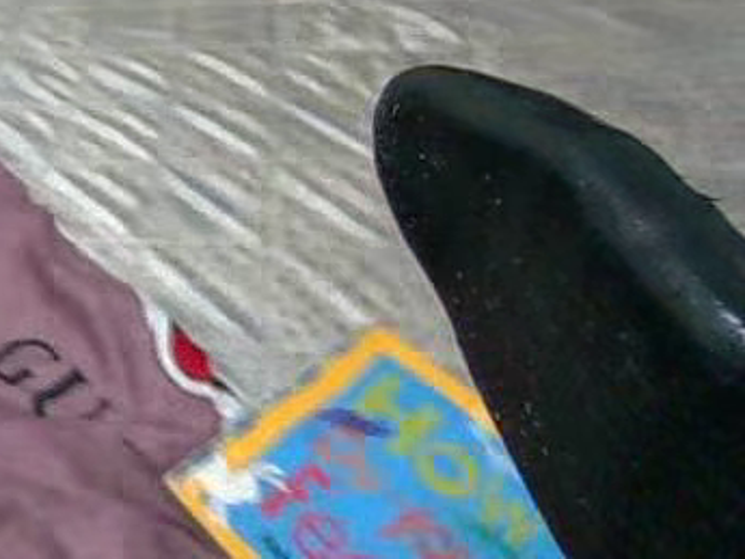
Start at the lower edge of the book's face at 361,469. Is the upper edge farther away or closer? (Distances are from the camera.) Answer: Farther away.
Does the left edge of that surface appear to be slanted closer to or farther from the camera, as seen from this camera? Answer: Closer.
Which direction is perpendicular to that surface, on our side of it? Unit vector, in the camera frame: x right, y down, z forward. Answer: [0.18, -0.72, -0.67]
